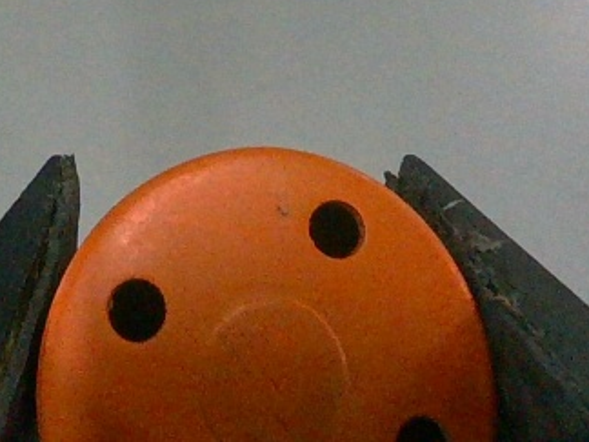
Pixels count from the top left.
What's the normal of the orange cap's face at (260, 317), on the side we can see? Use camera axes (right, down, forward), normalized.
(0.13, -0.24, -0.96)
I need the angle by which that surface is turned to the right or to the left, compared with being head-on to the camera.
5° right.
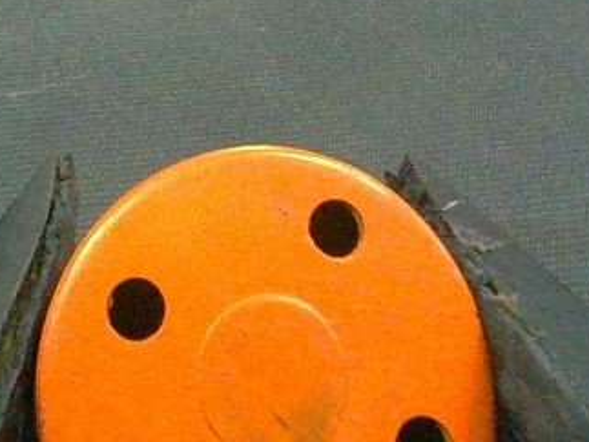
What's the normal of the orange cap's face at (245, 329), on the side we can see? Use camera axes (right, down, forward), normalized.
(0.08, -0.36, -0.93)
